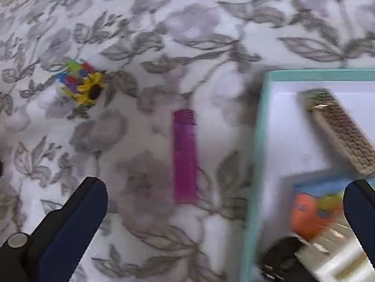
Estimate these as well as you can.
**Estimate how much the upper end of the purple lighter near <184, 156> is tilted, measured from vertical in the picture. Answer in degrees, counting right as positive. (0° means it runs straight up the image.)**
-3

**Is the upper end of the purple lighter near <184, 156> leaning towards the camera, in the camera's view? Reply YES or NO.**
NO

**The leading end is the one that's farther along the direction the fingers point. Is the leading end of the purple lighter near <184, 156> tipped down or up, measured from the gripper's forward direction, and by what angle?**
47° up.

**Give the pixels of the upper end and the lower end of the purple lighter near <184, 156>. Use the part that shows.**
<182, 108> and <187, 203>

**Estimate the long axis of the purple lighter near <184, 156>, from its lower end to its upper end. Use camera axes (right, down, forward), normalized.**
(-0.04, -0.94, 0.33)

